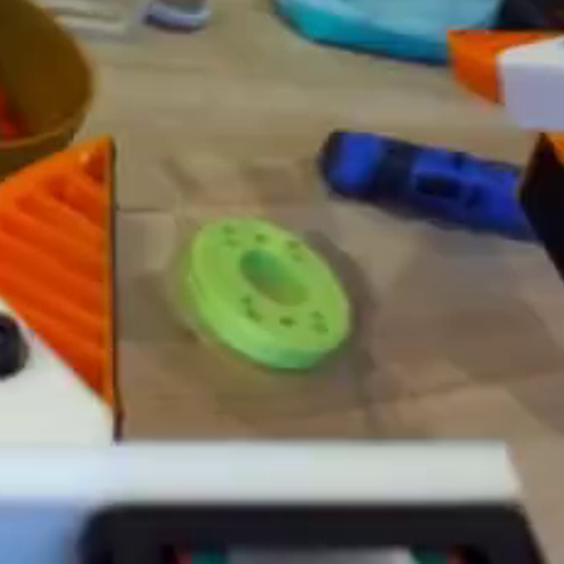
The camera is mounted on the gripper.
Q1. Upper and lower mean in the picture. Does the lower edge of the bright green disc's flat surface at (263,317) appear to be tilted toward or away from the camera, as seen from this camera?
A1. toward

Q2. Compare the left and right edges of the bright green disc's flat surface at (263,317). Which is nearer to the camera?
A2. left

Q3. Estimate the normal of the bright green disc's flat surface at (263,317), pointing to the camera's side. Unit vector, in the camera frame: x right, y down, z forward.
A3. x=0.47, y=-0.65, z=-0.59

